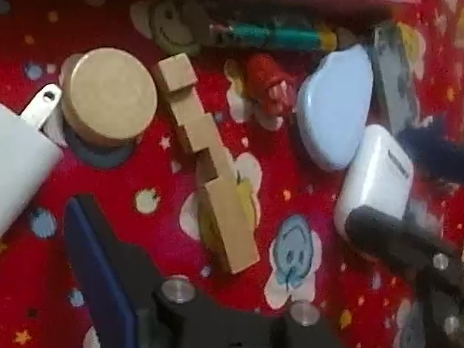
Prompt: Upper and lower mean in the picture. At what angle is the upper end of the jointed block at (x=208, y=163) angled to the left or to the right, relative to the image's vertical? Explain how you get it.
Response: Ends: upper (x=169, y=57); lower (x=238, y=271)
Result: To the left by 18°

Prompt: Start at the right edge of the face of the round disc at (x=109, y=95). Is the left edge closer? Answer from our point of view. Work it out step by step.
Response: Normal (right, down, forward): [0.60, -0.18, -0.78]
Result: Yep

